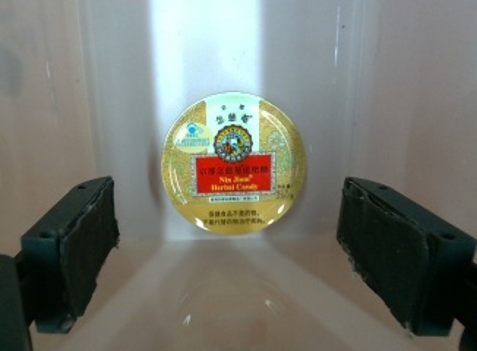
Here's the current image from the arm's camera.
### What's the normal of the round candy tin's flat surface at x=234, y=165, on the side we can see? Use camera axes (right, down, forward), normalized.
x=0.12, y=0.21, z=-0.97

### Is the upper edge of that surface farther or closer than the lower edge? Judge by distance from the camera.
Closer.

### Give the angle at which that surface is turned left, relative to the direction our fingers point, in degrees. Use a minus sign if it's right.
0

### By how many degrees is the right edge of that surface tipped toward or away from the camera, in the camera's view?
Away by 6°.

